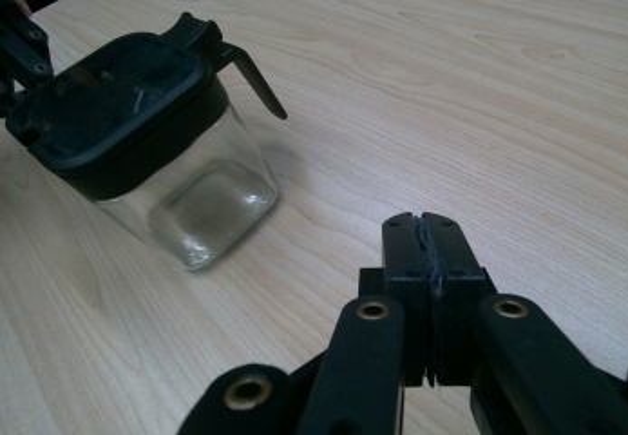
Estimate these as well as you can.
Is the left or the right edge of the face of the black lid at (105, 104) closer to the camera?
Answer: right
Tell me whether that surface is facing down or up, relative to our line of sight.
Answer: up
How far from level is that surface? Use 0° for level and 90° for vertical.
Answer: 2 deg
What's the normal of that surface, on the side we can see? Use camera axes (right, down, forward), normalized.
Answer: x=-0.30, y=-0.55, z=-0.78
